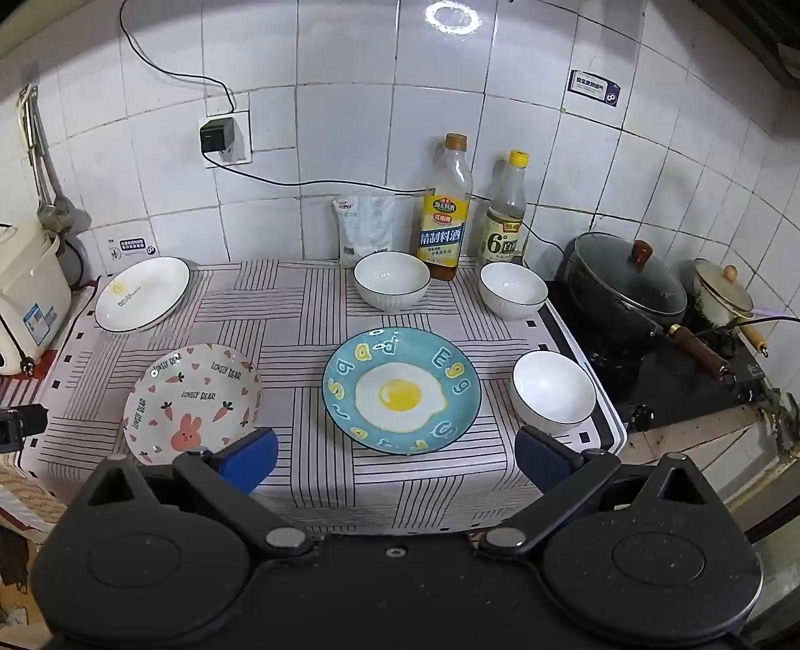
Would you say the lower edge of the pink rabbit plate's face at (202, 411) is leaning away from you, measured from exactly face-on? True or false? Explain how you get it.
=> Normal (right, down, forward): [0.11, -0.70, -0.71]
Result: false
